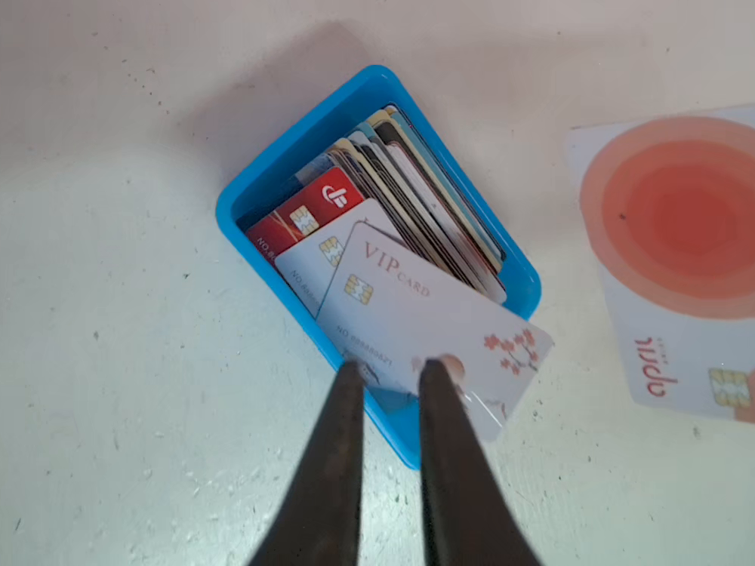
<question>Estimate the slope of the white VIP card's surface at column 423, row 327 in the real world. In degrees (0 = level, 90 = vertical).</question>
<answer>50°</answer>
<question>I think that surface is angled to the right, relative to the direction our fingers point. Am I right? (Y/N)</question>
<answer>N</answer>
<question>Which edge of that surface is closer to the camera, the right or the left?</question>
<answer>right</answer>
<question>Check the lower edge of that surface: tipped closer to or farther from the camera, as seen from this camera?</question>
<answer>farther</answer>
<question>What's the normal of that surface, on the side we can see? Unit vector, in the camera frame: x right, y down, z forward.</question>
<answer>(-0.44, 0.15, -0.89)</answer>
